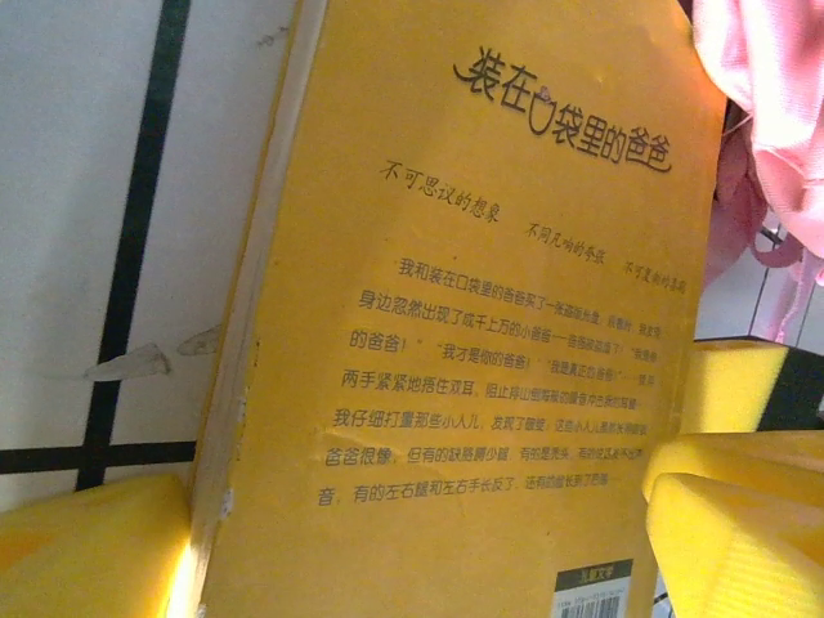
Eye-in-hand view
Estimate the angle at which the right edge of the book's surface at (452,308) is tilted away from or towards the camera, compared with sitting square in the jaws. away by 33 degrees
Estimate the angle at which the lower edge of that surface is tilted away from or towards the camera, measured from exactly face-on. away by 6 degrees
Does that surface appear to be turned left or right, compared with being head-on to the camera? right
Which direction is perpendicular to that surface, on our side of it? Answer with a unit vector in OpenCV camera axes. (0.54, 0.08, -0.84)
